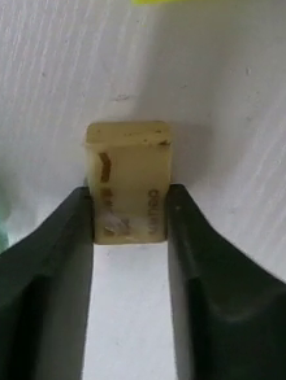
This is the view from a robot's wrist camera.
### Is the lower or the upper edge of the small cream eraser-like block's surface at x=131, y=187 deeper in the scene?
lower

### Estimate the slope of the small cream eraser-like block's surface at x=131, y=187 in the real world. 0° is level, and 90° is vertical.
2°

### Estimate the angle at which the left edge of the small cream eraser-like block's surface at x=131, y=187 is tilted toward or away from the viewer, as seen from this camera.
5° toward

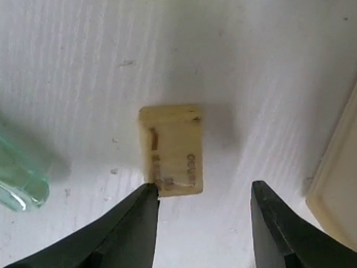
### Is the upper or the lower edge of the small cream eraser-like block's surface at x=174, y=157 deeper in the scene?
lower

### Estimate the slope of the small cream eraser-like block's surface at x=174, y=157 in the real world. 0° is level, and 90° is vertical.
6°

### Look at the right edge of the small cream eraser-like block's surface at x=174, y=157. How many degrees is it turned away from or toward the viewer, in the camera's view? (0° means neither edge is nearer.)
6° away

